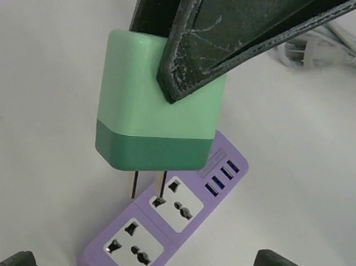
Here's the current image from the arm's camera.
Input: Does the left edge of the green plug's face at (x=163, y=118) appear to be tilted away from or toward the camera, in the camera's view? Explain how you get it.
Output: Normal (right, down, forward): x=0.42, y=0.27, z=-0.87
Result: Toward the camera.
